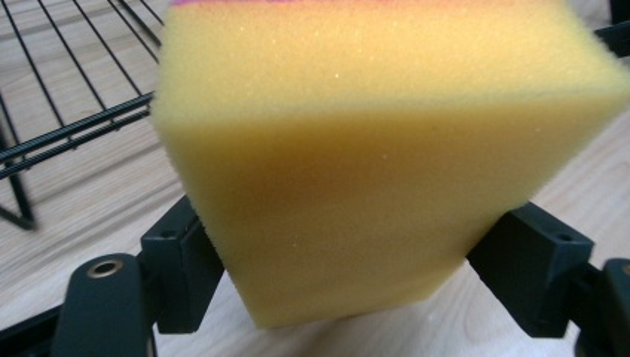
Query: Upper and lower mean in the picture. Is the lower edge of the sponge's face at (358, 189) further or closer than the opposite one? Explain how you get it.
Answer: Normal (right, down, forward): x=0.14, y=0.80, z=-0.58
Result: Further
